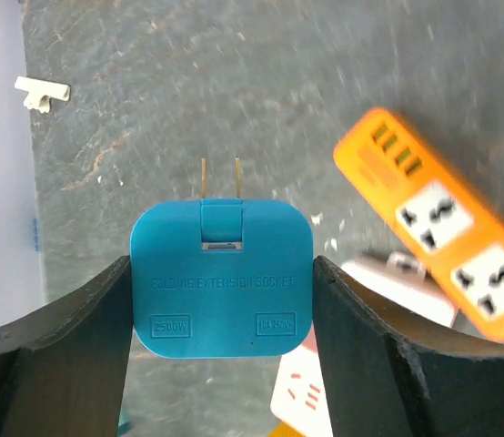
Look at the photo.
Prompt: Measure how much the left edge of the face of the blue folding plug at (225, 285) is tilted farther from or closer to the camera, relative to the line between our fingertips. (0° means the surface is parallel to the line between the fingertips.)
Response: closer to the camera by 1 deg

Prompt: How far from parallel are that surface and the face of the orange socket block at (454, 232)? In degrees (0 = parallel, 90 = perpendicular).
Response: 41 deg

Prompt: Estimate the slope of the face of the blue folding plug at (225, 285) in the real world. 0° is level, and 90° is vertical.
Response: 40 deg

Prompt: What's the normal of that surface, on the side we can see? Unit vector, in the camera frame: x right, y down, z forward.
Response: x=0.08, y=0.05, z=-1.00

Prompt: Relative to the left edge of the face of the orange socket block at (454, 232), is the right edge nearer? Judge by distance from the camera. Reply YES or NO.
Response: YES

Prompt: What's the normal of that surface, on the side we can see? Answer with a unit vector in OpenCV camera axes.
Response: x=-0.59, y=0.13, z=-0.80

